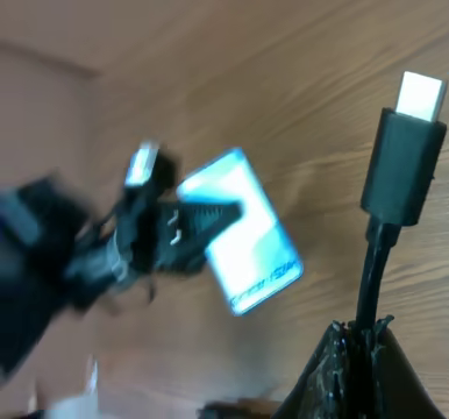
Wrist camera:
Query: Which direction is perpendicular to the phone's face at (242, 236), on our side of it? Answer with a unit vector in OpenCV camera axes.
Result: (-0.41, -0.25, -0.88)
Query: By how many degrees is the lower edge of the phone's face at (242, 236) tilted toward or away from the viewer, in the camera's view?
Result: 11 degrees toward the viewer
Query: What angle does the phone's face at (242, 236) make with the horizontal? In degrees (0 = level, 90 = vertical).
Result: 29 degrees
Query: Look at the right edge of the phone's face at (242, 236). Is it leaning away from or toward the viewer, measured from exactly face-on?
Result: toward the viewer
